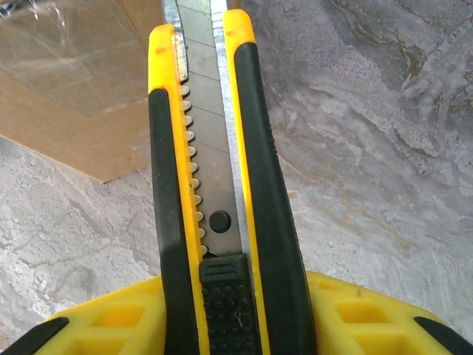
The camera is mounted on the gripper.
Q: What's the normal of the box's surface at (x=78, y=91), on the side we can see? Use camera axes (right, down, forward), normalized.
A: [0.28, 0.93, -0.23]
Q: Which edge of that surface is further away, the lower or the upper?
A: the lower edge
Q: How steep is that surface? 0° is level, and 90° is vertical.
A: 90 deg
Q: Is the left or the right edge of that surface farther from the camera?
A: the right edge
